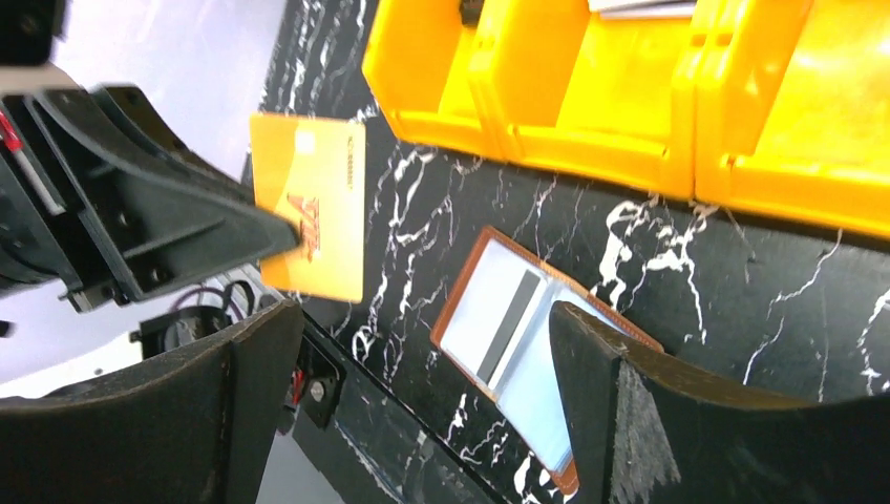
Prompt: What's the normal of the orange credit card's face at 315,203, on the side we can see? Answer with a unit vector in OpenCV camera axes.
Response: (-0.19, 0.34, -0.92)

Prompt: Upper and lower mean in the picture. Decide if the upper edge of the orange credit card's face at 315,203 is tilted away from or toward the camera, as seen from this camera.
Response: toward

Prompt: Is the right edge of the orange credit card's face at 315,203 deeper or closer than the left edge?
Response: closer

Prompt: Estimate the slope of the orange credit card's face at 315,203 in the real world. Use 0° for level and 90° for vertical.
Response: 40°

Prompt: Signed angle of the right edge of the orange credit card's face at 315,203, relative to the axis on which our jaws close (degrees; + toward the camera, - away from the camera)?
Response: 11

